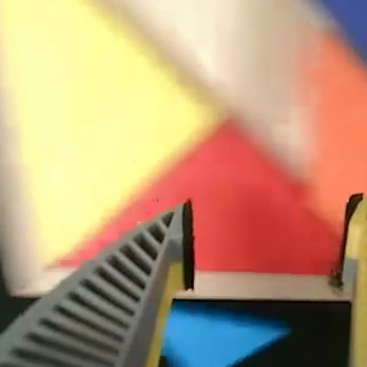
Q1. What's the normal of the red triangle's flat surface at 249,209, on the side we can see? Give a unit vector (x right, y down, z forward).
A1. [-0.07, 0.47, -0.88]

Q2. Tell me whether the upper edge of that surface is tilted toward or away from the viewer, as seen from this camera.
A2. Toward.

